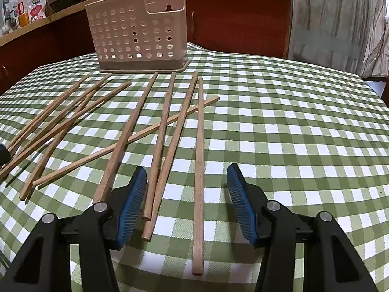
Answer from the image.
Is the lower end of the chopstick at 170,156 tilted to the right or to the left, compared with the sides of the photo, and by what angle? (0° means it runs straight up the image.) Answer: Left by 17 degrees.
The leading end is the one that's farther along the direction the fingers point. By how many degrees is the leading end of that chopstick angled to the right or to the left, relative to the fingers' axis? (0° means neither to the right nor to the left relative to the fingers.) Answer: Right by 11 degrees.
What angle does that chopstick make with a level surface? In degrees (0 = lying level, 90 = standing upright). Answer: 1 degree.
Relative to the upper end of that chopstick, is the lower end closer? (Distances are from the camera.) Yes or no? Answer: Yes.
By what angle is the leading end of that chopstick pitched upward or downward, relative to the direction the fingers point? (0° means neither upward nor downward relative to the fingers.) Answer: Up by 26 degrees.
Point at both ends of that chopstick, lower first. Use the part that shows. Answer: 145,240 and 196,71
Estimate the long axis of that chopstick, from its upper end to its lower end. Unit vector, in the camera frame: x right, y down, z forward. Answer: (-0.14, 0.72, -0.68)
